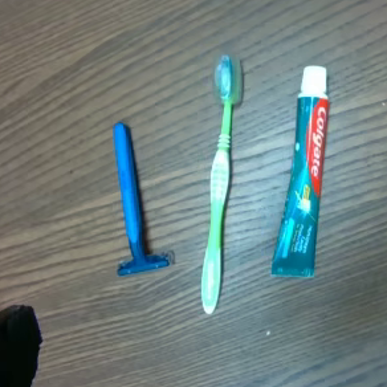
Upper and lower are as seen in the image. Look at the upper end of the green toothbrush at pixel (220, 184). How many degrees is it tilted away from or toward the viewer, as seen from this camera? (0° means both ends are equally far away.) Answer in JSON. {"direction": "none", "degrees": 0}
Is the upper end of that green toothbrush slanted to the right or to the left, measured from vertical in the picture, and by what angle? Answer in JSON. {"direction": "right", "degrees": 6}
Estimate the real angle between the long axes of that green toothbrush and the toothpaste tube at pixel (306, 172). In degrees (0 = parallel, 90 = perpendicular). 2 degrees
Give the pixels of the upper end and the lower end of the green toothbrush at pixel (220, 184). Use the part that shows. (232, 56) and (207, 313)
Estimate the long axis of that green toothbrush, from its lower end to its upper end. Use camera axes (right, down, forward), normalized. x=0.10, y=-1.00, z=-0.02
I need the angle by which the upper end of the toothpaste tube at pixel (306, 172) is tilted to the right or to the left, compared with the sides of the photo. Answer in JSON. {"direction": "right", "degrees": 7}
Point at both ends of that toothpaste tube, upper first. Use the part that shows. (318, 66) and (293, 278)
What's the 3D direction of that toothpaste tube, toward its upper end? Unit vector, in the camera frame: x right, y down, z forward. x=0.12, y=-0.99, z=-0.05
